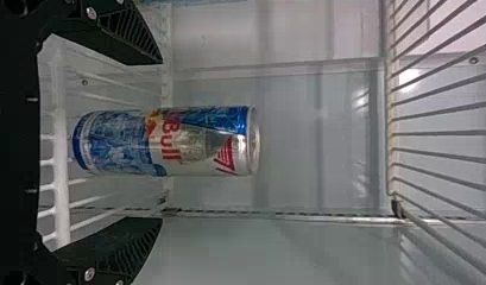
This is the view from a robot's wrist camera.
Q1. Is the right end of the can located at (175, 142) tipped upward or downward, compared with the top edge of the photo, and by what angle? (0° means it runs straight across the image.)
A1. 3 deg up

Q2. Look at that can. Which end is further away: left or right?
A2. Left

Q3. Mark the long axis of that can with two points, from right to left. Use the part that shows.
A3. (259, 139) and (73, 147)

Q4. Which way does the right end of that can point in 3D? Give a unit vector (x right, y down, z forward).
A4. (0.97, -0.04, -0.23)

